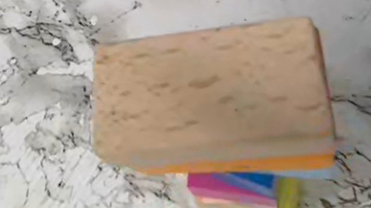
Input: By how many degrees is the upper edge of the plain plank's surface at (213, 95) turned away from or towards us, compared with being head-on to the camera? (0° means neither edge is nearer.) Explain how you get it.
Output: Normal (right, down, forward): x=-0.19, y=-0.28, z=-0.94
Result: away from us by 17 degrees
